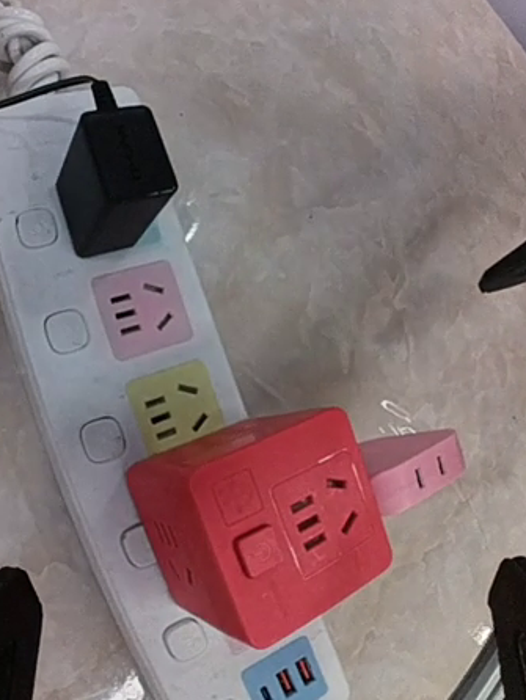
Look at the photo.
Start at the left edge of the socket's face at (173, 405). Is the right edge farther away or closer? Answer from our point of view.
farther away
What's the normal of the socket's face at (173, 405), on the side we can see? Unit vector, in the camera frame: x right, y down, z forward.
x=0.47, y=-0.18, z=-0.86
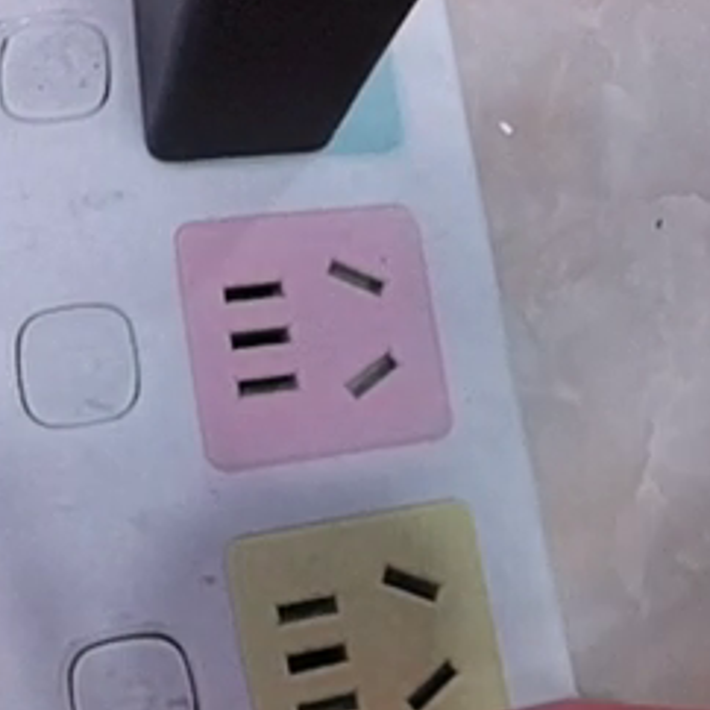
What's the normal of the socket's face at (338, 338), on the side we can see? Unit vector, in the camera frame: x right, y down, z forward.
x=0.25, y=-0.26, z=-0.93
